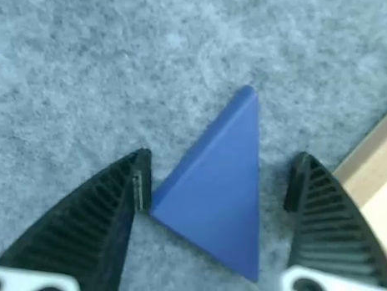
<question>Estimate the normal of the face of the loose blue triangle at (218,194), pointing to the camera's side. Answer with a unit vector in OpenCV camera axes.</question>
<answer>[0.07, 0.37, -0.93]</answer>
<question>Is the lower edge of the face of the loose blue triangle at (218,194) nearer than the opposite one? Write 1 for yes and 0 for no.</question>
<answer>0</answer>
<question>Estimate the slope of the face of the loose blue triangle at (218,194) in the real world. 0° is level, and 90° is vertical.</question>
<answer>7°</answer>
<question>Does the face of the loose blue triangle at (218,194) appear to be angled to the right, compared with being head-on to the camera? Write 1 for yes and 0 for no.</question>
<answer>1</answer>
